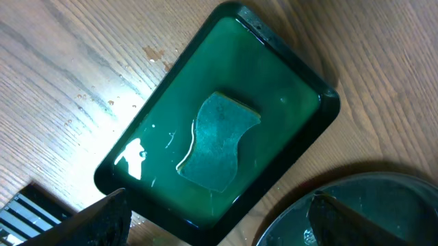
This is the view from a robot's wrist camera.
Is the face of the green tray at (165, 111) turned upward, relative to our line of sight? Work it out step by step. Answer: Normal (right, down, forward): (0.08, 0.25, -0.97)
Result: no
